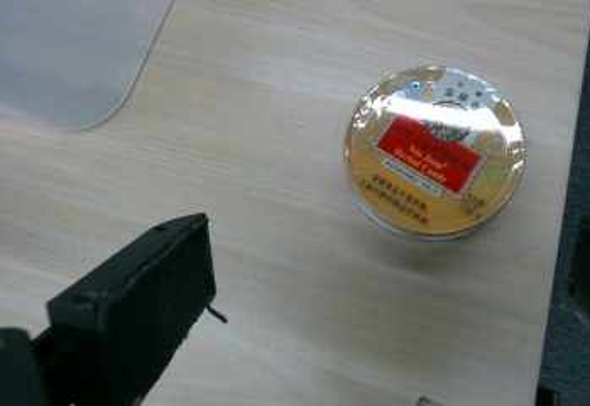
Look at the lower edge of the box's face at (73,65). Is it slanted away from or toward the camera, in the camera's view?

Toward

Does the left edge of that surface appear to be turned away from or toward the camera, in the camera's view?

Away

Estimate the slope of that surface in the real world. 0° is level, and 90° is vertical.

0°

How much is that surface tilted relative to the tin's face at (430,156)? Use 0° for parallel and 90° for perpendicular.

0°

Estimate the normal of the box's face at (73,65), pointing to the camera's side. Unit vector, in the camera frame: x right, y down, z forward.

x=-0.24, y=-0.23, z=-0.94

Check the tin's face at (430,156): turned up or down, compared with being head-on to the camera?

Up

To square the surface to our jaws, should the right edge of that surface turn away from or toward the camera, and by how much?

Turn it away from the camera by 5°

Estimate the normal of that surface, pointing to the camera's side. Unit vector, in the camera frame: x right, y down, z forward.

x=-0.25, y=-0.23, z=-0.94

